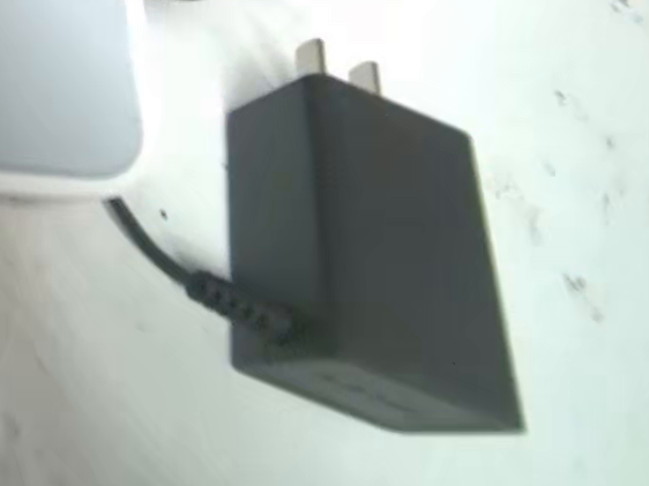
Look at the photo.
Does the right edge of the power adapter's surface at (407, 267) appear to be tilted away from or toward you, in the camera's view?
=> away
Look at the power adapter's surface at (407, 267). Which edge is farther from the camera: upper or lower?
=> upper
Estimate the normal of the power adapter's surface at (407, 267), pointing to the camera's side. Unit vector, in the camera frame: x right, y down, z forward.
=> x=0.70, y=-0.21, z=-0.68
